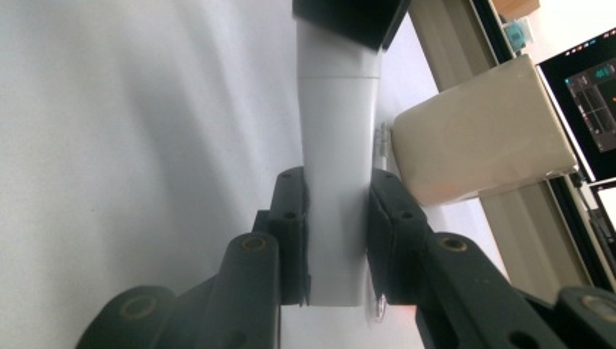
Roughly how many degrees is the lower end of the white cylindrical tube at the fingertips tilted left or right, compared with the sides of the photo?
1 degree left
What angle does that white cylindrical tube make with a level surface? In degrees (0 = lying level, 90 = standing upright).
28 degrees
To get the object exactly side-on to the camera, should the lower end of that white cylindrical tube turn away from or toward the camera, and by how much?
turn it 17 degrees toward the camera
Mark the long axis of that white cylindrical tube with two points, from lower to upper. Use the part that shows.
x=336, y=305 and x=339, y=18
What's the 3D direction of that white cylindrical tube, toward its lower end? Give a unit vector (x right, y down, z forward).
(0.02, 0.96, 0.28)
